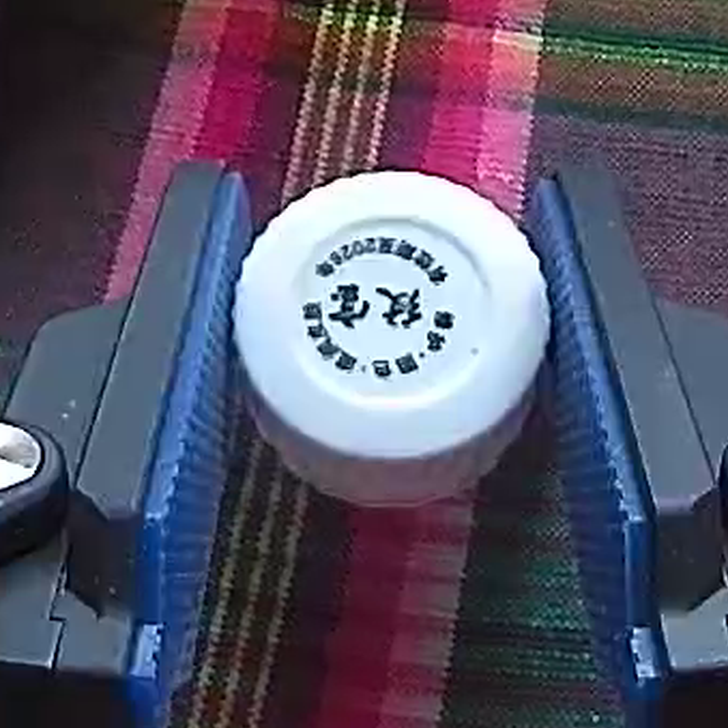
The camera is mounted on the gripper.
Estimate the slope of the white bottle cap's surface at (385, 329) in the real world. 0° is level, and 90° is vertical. 4 degrees
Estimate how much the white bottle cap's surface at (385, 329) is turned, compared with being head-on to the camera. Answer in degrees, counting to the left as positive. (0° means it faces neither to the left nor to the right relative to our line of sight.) 1
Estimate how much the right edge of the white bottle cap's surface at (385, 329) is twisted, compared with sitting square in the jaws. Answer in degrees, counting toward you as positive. 1
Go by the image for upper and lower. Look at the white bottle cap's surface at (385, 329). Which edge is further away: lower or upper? upper
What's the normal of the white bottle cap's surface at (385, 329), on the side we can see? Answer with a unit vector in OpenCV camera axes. [-0.03, -0.23, -0.97]
